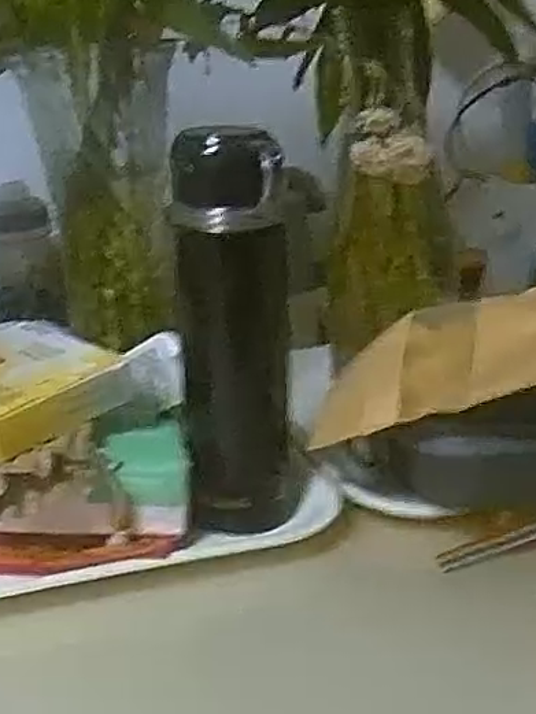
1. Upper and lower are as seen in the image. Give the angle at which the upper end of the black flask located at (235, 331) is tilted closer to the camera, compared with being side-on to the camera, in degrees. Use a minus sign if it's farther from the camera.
21
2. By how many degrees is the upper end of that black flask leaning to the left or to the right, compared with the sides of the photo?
3 degrees left
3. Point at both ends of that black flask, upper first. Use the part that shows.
(222, 126) and (243, 537)
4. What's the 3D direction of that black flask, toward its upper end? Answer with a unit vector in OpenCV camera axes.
x=-0.01, y=-0.93, z=-0.36
